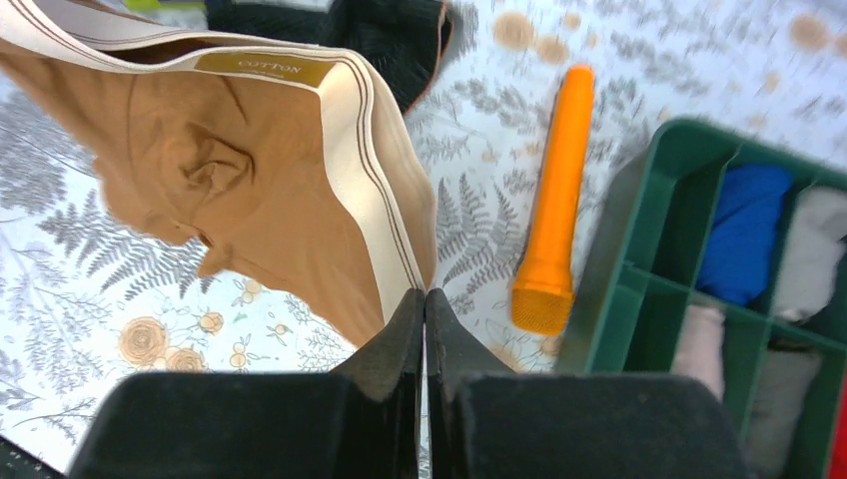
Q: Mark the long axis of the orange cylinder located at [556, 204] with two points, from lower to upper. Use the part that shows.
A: [533, 333] and [580, 64]
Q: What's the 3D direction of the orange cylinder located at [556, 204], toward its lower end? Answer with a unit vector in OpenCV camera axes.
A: [-0.24, 0.94, -0.26]
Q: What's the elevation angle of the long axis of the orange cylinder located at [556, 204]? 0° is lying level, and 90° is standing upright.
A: 5°
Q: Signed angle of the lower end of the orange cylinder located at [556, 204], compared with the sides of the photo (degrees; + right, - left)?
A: -10
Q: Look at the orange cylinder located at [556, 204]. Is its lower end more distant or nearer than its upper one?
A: nearer
